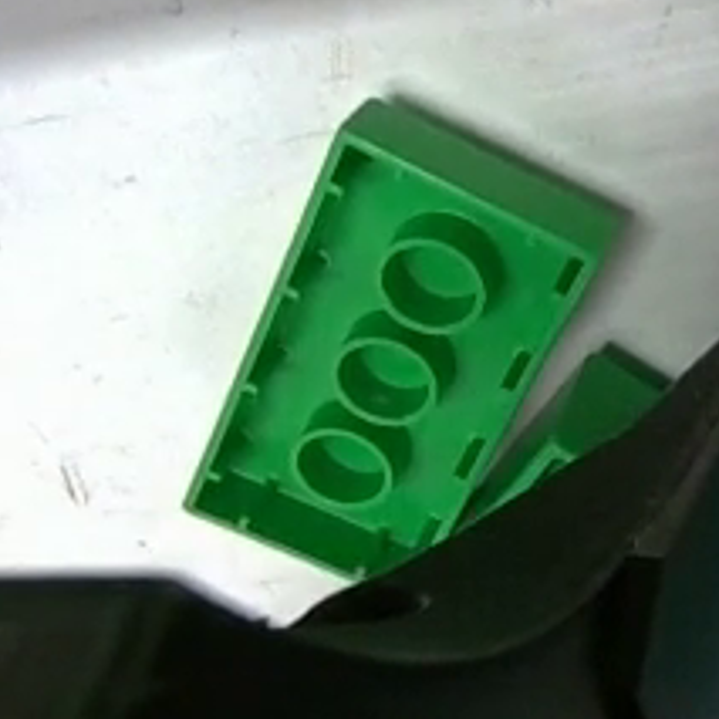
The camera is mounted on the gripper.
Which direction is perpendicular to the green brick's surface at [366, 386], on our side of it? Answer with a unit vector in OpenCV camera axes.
(-0.36, 0.53, -0.77)
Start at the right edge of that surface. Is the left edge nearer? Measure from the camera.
No
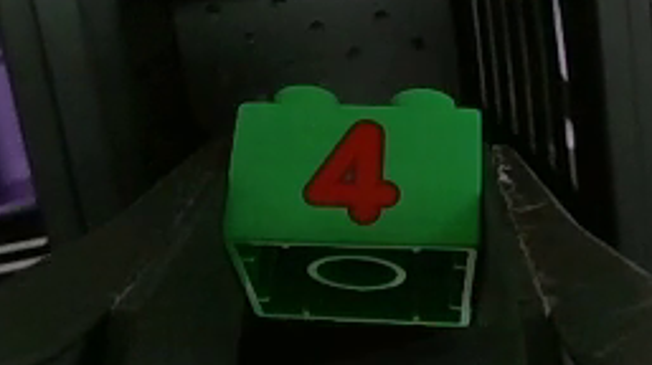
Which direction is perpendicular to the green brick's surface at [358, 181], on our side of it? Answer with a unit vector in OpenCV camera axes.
(-0.15, -0.34, -0.93)
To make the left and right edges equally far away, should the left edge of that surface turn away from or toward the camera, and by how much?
Turn it 8 degrees toward the camera
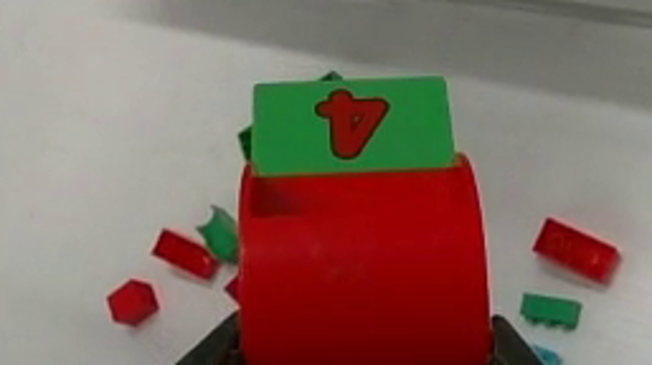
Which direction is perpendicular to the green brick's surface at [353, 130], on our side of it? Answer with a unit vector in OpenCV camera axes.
(-0.01, -0.64, -0.77)
